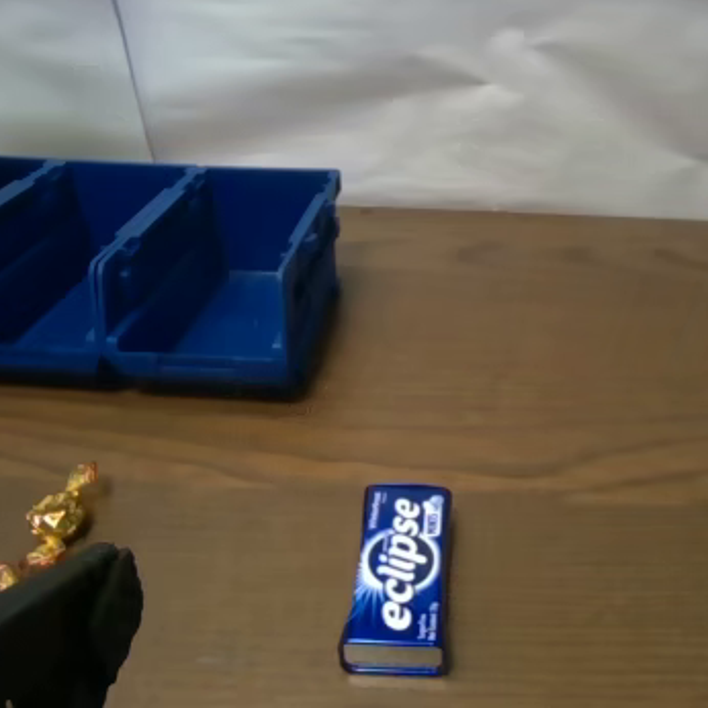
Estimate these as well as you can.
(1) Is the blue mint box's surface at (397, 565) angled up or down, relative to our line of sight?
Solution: up
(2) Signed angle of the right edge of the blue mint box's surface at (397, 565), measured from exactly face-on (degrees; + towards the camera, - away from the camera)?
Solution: 2
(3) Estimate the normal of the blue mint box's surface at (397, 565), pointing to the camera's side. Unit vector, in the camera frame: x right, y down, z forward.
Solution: [-0.06, -0.80, -0.60]
